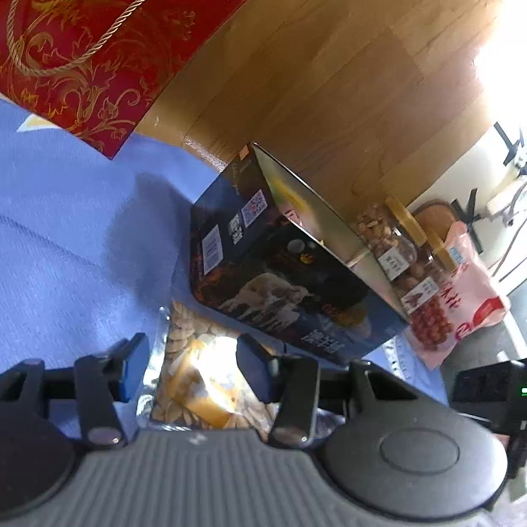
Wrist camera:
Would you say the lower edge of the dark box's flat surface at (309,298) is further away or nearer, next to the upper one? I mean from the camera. further away
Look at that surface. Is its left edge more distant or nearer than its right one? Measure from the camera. nearer
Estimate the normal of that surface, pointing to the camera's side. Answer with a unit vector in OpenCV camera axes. [0.19, 0.65, -0.73]
